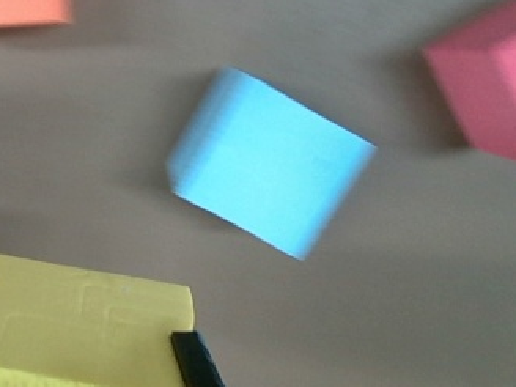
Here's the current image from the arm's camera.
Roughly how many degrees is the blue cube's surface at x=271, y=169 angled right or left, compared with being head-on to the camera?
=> Right by 14°.
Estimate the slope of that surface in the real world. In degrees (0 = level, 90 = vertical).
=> 1°.
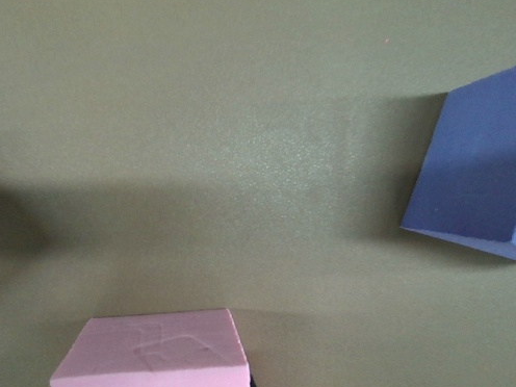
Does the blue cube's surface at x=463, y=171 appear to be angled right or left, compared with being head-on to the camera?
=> Left.
